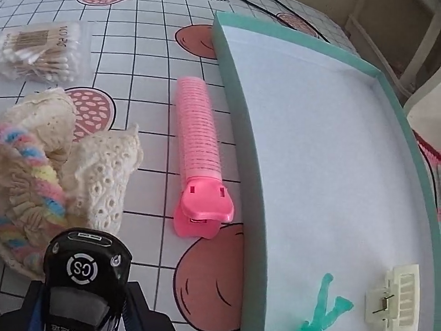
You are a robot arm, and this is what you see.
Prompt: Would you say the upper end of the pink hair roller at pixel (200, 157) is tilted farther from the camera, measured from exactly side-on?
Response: Yep.

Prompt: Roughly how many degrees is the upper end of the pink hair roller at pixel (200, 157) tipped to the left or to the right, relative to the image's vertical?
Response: 6 degrees to the left.

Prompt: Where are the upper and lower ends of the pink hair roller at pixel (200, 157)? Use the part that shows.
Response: (187, 76) and (205, 238)

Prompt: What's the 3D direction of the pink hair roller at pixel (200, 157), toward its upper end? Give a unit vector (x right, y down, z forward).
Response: (-0.11, -0.83, 0.54)

